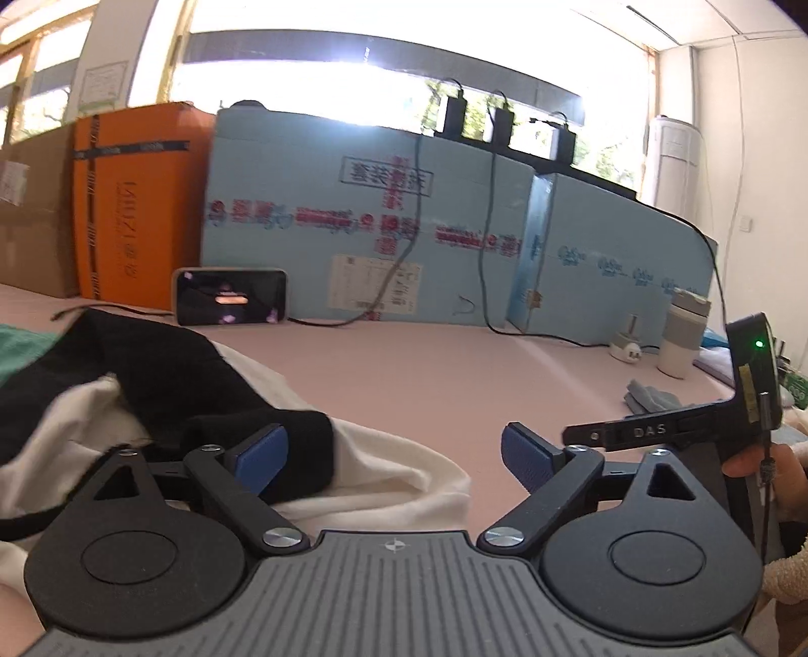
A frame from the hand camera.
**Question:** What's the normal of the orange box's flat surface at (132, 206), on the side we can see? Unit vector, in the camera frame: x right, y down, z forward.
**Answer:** [0.03, 0.39, -0.92]

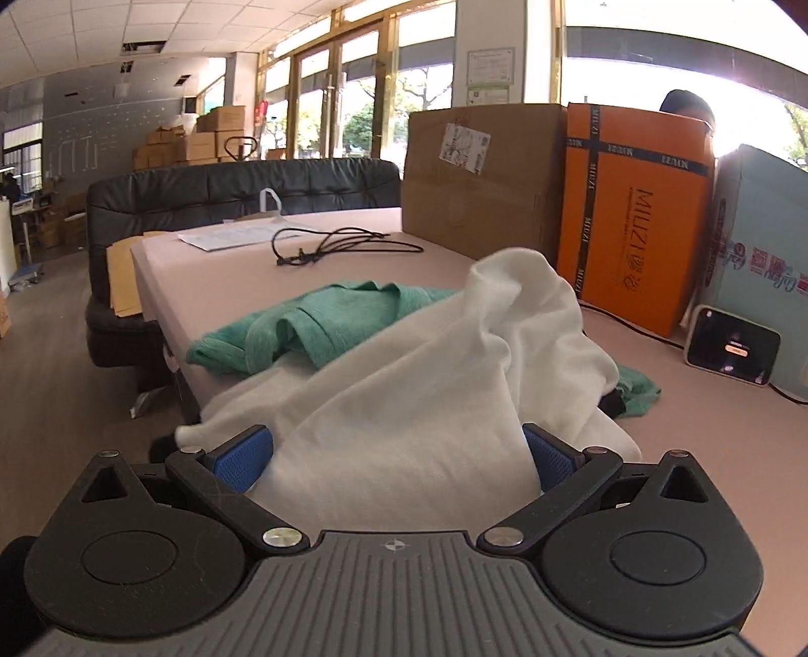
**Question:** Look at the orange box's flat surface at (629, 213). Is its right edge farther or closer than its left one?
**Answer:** Closer

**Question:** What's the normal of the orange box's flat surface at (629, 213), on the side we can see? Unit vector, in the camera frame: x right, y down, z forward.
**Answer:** [-0.80, 0.29, -0.53]

